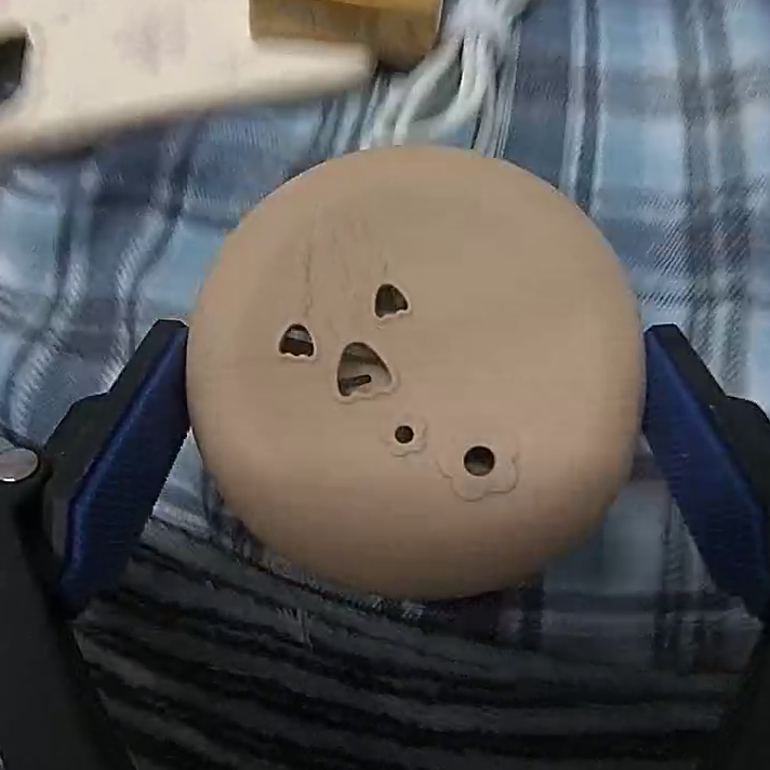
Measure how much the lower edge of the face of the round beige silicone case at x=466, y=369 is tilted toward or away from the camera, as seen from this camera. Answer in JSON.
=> {"direction": "toward", "degrees": 10}
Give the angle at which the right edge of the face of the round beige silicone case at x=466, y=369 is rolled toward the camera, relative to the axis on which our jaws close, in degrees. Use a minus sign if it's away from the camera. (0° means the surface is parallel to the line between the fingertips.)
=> 0
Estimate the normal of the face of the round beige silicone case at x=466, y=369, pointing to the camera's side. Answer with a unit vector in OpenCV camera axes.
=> [-0.04, -0.16, -0.99]
